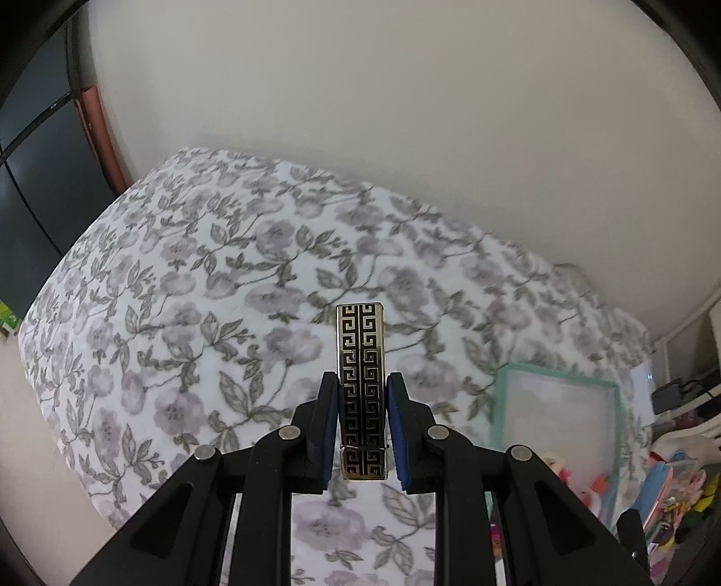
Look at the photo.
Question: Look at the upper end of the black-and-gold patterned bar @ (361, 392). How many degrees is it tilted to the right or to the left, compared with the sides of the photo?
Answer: 2 degrees to the left

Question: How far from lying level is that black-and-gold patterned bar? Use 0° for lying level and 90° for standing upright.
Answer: 20 degrees

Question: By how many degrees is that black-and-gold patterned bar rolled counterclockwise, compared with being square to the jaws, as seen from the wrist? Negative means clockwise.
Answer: 3

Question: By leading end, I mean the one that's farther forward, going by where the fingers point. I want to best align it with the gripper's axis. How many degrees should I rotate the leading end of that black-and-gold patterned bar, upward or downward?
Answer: Turn it 65 degrees downward

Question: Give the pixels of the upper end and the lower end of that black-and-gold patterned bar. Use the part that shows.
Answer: (358, 303) and (365, 480)

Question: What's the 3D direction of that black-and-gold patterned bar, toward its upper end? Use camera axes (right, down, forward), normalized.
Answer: x=-0.04, y=-0.97, z=0.23

